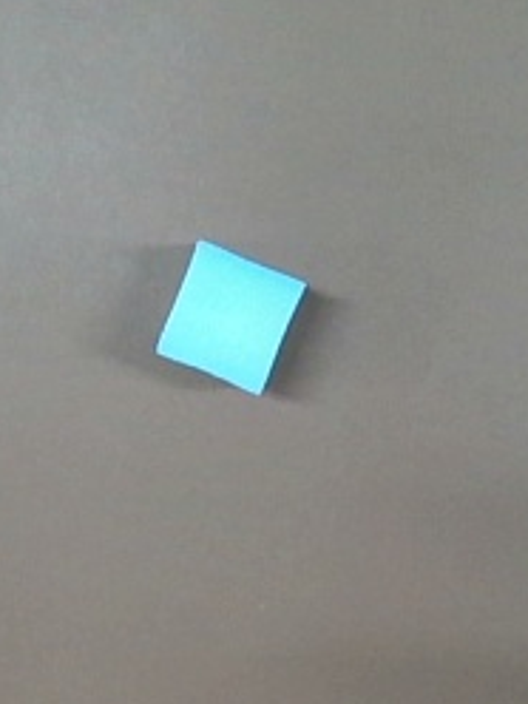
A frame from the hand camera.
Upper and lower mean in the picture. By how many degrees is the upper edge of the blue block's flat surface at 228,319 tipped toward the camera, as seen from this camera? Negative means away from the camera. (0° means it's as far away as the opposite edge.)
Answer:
0
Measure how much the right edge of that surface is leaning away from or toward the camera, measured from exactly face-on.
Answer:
toward by 2 degrees
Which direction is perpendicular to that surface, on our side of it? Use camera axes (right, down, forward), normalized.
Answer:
(0.00, 0.03, -1.00)
